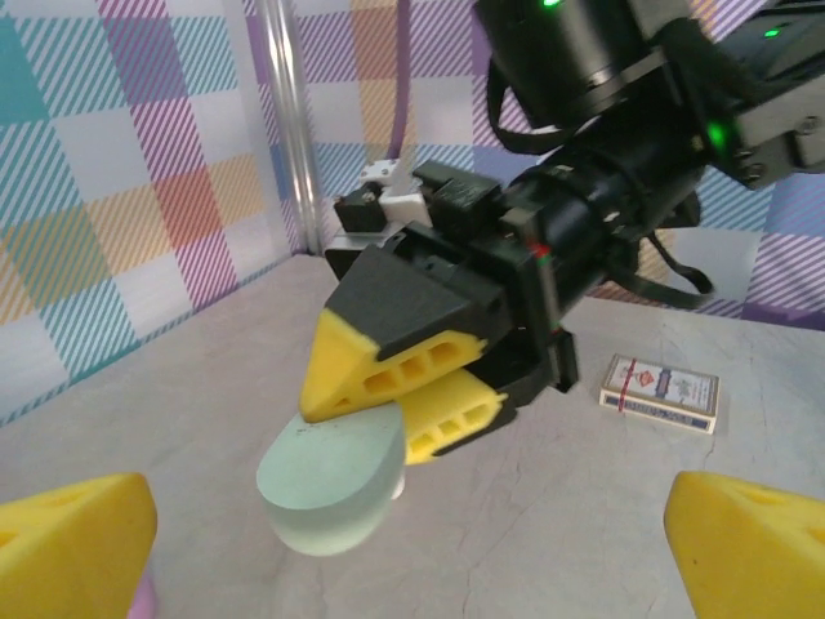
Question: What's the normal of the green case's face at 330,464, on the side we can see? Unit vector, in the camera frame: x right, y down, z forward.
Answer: x=-0.06, y=-0.81, z=-0.58

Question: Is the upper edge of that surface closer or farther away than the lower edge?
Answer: farther away

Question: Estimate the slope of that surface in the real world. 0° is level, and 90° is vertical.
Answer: 8 degrees

